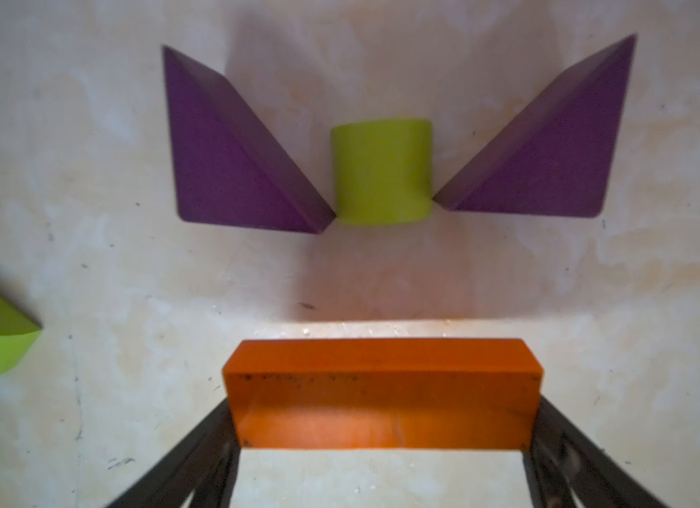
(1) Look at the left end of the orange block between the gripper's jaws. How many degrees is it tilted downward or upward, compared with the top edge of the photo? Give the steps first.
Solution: Ends: left x=217, y=395; right x=549, y=400
Result: 1 degree upward.
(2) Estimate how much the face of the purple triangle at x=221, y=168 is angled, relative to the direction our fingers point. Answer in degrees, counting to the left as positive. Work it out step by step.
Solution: Normal (right, down, forward): [-0.09, 0.26, -0.96]
Fingers: [0.07, -0.45, 0.89]
Result: 1
